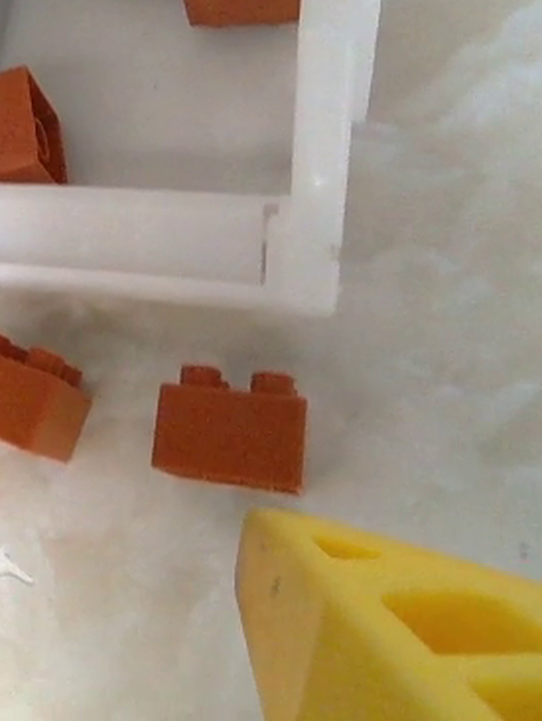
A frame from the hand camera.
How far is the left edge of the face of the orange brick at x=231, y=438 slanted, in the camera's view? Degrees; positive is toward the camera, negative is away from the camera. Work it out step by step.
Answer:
Normal (right, down, forward): x=-0.06, y=-0.19, z=-0.98
Result: -6
